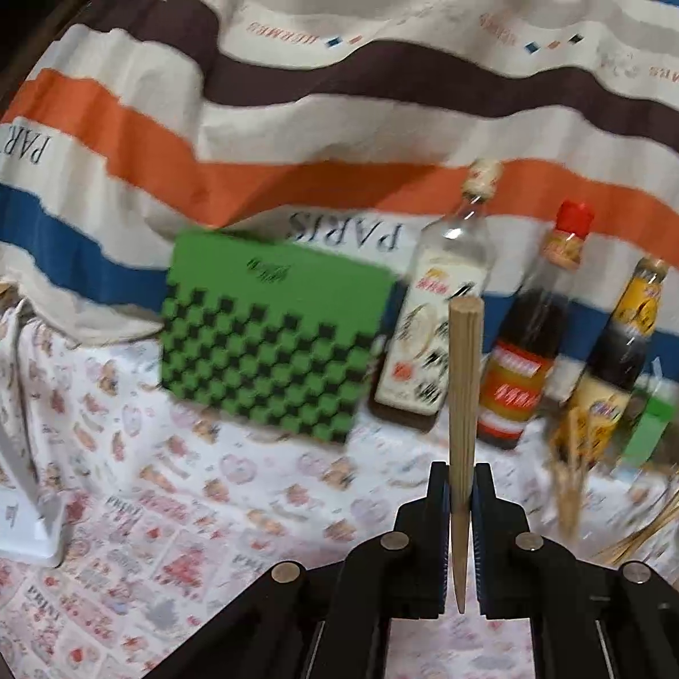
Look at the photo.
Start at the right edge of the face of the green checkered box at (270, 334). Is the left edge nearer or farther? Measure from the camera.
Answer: Farther.
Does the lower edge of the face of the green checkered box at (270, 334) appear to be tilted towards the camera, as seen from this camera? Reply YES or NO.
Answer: NO
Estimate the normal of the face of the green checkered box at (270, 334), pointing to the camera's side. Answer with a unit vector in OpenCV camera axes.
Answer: [-0.13, 0.26, -0.96]
